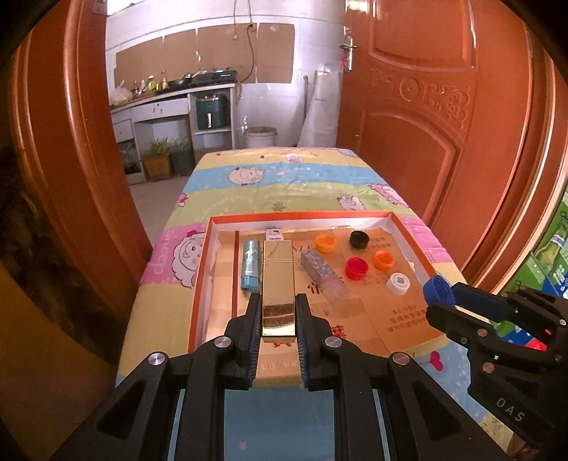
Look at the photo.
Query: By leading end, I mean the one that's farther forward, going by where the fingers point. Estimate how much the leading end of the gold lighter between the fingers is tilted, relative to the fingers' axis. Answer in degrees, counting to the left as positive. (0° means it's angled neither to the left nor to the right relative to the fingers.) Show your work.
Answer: Ends: upper column 276, row 240; lower column 280, row 341
Axis, lower to upper (right, down, forward): (-0.05, -0.74, 0.67)
Fingers: (-0.03, -0.21, 0.98)
Result: 2
